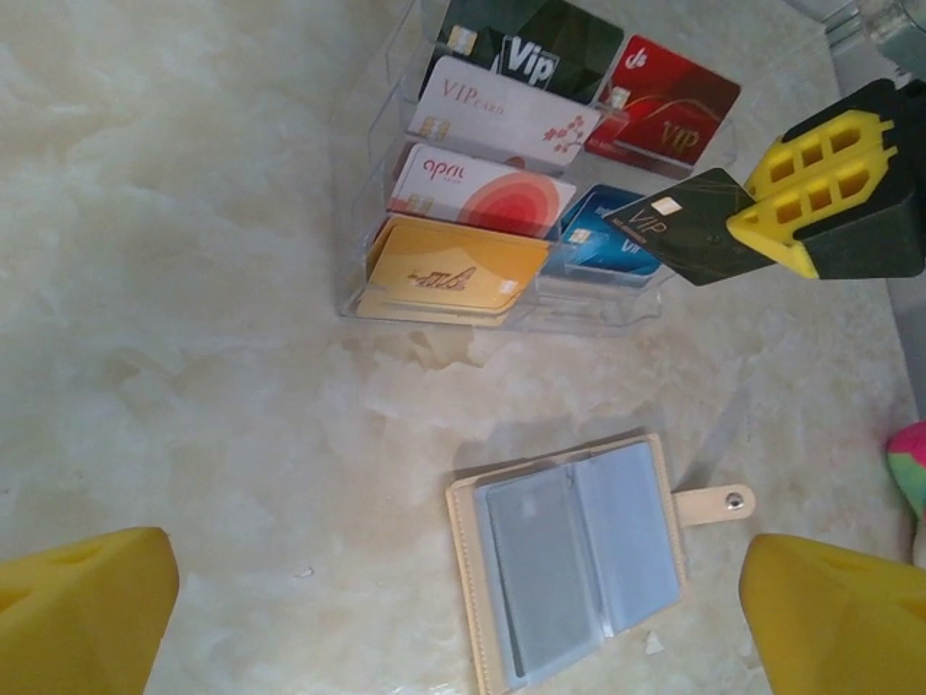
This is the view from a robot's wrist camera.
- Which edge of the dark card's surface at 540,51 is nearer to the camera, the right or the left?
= the left edge
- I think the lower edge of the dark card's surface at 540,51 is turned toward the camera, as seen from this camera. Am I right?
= no
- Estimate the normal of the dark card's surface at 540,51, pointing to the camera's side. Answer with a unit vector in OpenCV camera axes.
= x=0.40, y=0.65, z=-0.65
